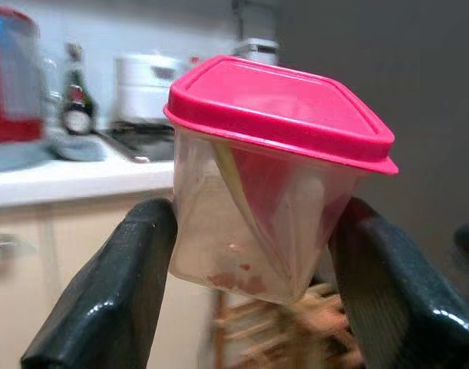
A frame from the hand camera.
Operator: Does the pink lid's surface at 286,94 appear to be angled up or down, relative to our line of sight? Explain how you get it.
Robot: Normal (right, down, forward): x=0.19, y=-0.86, z=-0.48
Result: up
